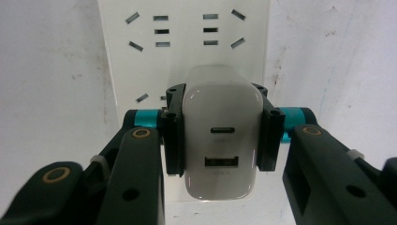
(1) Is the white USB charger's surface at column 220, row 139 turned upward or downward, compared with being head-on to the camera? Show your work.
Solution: Normal (right, down, forward): [0.00, 0.33, -0.94]
Result: downward
